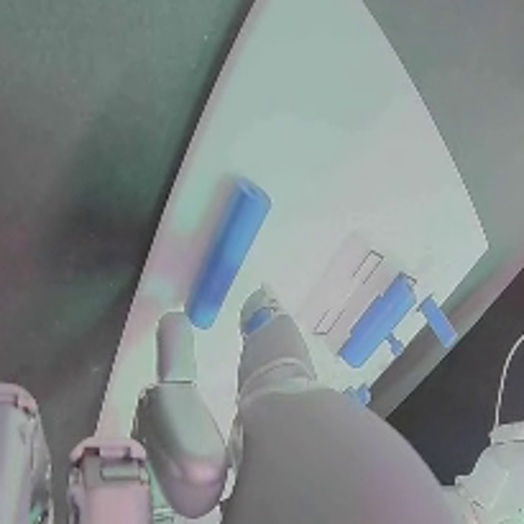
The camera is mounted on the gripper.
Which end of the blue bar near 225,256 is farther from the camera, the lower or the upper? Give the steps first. Ends: upper 257,188; lower 194,324
Axis, lower to upper (right, down, forward): [0.50, -0.77, -0.39]
Result: Lower.
